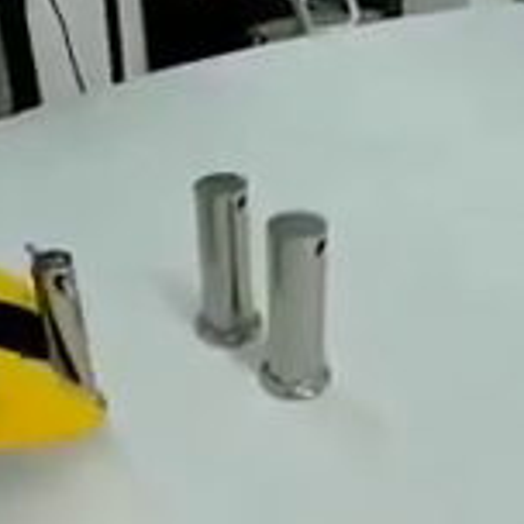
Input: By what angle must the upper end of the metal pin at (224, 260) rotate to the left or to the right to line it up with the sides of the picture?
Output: Turn it 2° to the right.
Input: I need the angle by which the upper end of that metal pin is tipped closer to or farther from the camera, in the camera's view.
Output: 31° closer to the camera.
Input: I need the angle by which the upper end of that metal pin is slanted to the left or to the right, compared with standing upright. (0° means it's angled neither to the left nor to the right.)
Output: 1° to the right.
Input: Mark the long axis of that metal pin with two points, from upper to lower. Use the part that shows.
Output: (221, 173) and (227, 346)
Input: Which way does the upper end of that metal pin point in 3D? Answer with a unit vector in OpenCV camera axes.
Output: (0.00, -0.86, -0.50)
